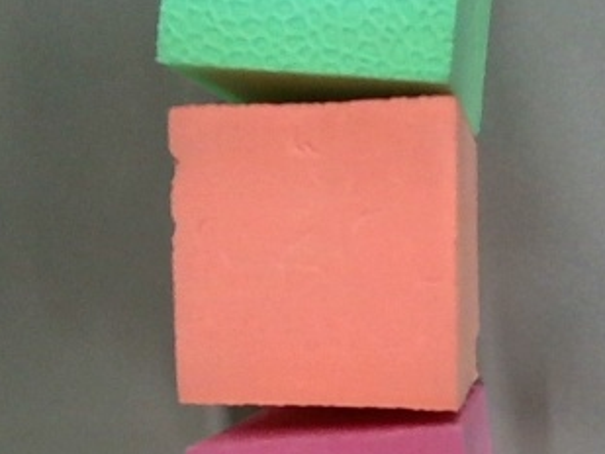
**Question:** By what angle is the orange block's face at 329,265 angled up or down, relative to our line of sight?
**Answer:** 2 deg up

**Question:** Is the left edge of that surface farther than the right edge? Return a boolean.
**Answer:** true

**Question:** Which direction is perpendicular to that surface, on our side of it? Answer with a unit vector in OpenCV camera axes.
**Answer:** (-0.29, -0.08, -0.95)

